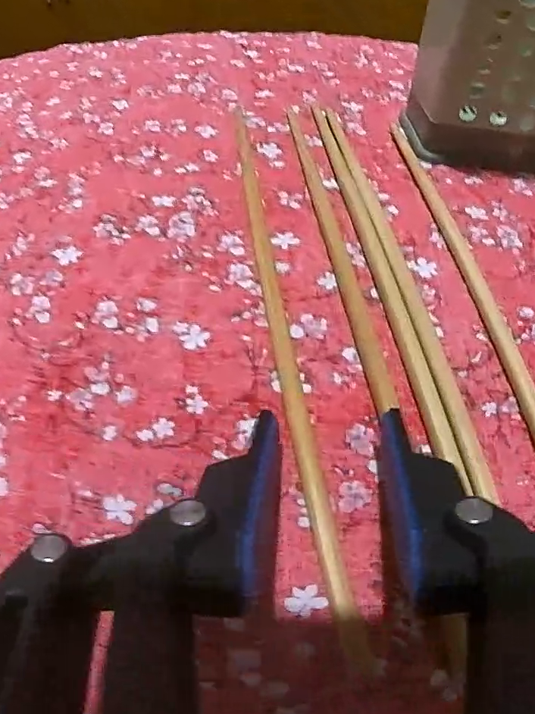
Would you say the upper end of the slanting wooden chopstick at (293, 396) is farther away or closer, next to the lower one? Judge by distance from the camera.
Farther away
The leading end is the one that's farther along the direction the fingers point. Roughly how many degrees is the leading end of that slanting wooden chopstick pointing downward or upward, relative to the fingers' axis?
Up by 38 degrees
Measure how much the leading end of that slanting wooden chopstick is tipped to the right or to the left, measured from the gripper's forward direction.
Left by 16 degrees
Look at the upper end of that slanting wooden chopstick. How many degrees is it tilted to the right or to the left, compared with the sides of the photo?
Left by 12 degrees
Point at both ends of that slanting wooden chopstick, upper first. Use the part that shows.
(238, 109) and (363, 677)
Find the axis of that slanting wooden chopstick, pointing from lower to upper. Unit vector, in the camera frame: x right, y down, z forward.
(-0.15, -0.84, 0.53)
